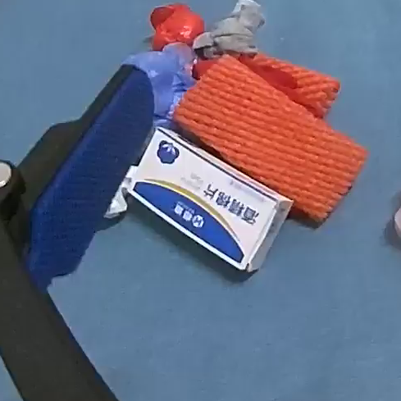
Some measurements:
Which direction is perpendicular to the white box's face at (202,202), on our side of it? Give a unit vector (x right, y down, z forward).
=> [-0.43, -0.07, -0.90]
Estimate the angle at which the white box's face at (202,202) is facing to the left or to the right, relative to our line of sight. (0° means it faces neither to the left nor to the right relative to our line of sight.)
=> 25 degrees left
